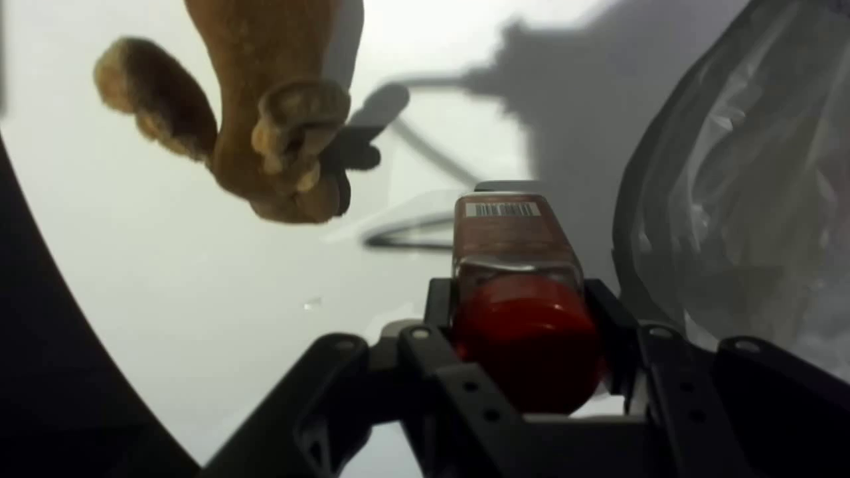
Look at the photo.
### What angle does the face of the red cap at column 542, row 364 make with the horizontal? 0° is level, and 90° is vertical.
10°.

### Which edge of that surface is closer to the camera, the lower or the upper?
Upper.

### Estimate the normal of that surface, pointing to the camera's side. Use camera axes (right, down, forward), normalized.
[-0.09, 0.28, -0.95]

